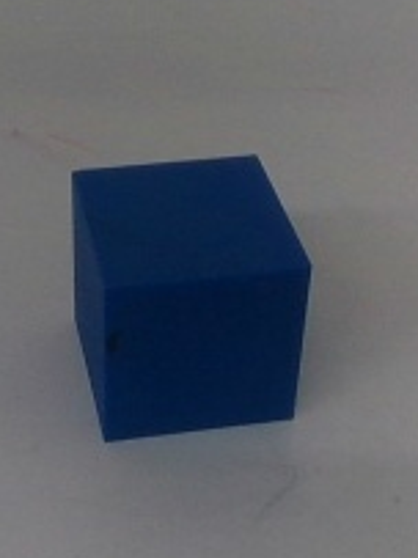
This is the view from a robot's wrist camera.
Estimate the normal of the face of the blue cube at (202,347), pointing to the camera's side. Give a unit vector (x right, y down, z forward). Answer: [0.22, 0.63, -0.75]
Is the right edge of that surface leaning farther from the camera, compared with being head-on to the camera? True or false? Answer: True
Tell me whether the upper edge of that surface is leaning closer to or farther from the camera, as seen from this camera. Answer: Closer to the camera
